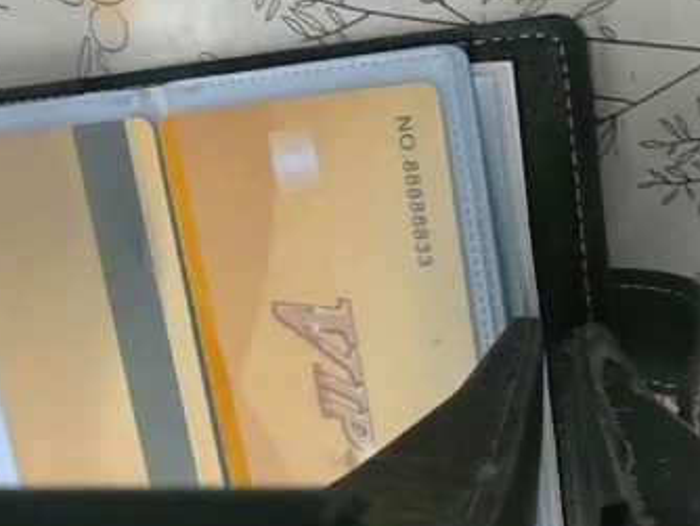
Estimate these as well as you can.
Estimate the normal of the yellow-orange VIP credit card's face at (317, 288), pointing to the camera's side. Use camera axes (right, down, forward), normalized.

x=-0.49, y=0.25, z=-0.83

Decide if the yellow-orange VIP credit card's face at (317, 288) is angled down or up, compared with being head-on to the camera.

Down.

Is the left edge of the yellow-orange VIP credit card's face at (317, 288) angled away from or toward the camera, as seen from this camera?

Away from the camera.

